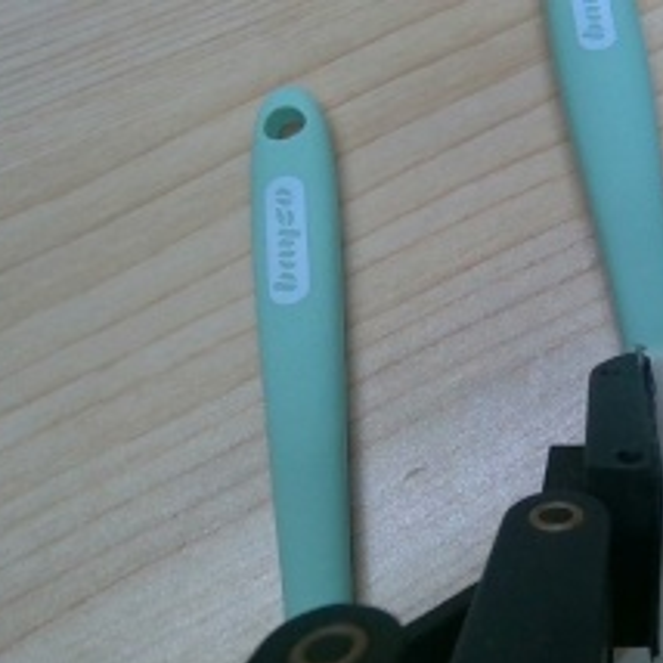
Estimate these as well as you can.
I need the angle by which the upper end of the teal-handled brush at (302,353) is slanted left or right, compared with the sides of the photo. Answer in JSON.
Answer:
{"direction": "left", "degrees": 3}
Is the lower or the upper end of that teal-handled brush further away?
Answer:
upper
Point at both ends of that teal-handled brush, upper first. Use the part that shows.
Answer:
(288,87) and (318,610)
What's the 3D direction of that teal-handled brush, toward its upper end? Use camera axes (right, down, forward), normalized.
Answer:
(-0.05, -0.94, 0.33)
